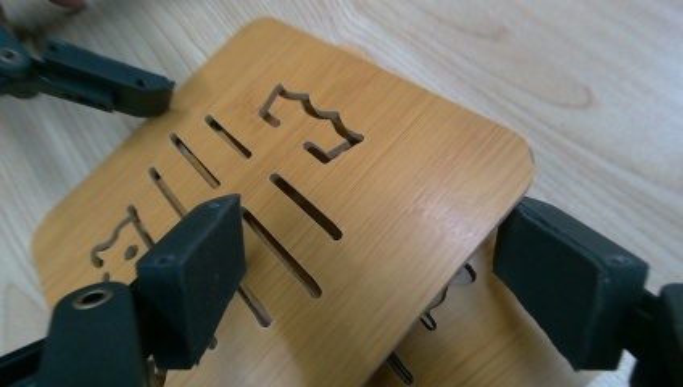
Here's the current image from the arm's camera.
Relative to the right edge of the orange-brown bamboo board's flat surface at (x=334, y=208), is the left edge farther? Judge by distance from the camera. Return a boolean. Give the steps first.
Normal (right, down, forward): [-0.28, -0.37, -0.89]
Result: True
